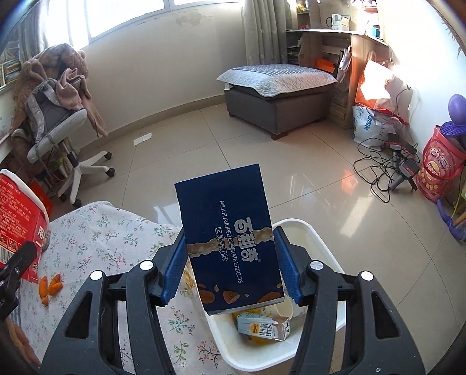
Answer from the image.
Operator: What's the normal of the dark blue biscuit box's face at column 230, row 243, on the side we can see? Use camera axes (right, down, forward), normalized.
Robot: x=-0.03, y=-0.14, z=-0.99
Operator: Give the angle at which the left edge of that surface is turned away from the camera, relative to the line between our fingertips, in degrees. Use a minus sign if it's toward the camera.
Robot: 2
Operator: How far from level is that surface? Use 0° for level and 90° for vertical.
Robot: 38°.
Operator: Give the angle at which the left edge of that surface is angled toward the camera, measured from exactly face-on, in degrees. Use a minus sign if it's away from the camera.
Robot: -2
